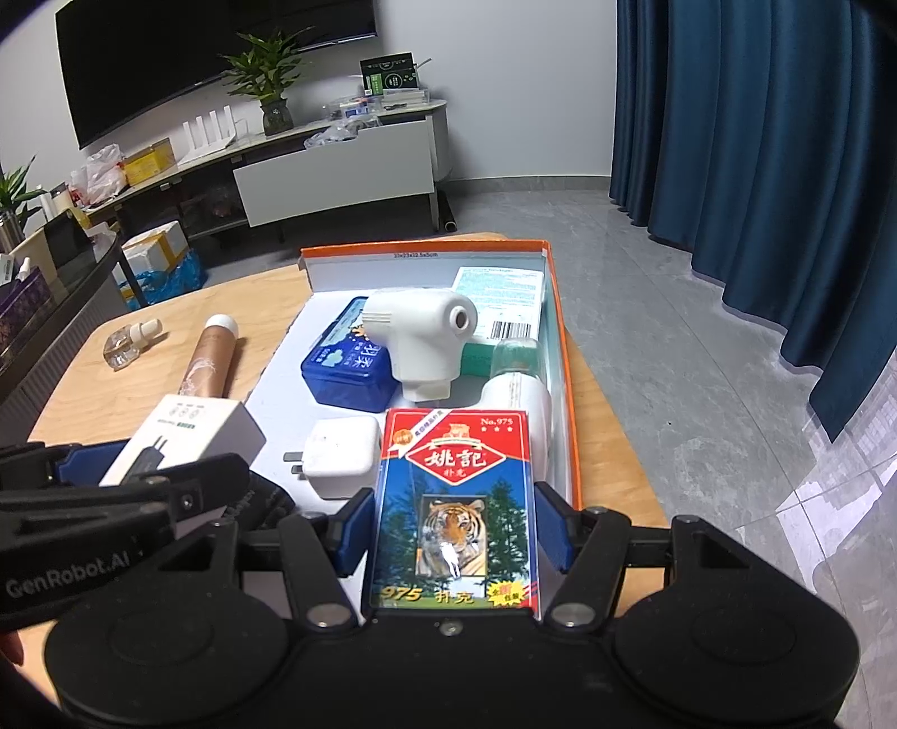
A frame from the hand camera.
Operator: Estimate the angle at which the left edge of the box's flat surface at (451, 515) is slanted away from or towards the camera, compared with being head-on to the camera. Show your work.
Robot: Normal (right, down, forward): [-0.02, -0.71, -0.71]
Result: 1 deg away.
